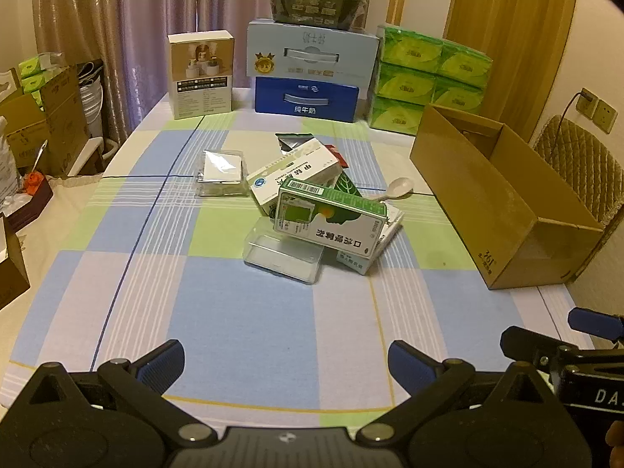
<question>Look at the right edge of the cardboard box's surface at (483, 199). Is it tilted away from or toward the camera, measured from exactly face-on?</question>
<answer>Toward.</answer>
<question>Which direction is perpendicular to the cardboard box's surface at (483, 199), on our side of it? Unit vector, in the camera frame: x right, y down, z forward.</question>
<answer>x=-0.99, y=0.02, z=-0.17</answer>
